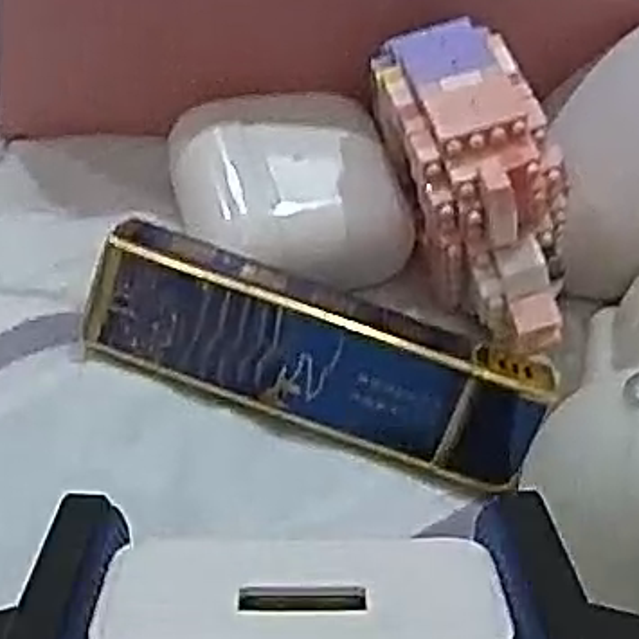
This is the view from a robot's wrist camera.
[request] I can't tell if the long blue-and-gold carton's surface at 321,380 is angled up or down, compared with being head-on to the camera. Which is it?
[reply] Down
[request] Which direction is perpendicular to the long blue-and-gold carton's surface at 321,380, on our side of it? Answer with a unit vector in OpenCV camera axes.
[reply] (-0.09, 0.32, -0.94)
